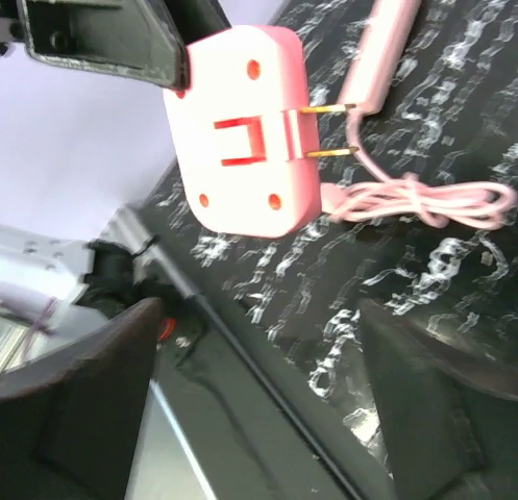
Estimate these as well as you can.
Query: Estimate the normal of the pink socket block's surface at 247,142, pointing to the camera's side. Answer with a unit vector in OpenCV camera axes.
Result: (-0.62, 0.36, -0.69)
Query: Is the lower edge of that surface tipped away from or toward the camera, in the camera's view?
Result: Away
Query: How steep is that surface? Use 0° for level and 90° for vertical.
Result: 43°
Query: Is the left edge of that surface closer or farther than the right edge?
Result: Farther
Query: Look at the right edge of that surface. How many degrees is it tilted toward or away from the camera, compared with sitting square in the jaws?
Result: 38° toward
